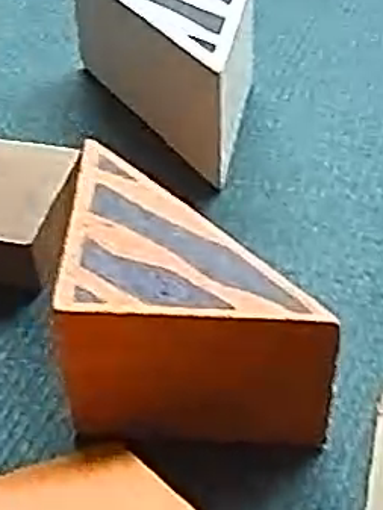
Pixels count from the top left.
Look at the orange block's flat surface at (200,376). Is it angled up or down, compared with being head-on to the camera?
Down
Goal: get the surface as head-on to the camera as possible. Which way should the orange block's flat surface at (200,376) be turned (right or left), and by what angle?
Turn it 4° right
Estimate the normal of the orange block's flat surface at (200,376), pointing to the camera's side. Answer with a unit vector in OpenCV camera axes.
(-0.05, 0.66, -0.75)
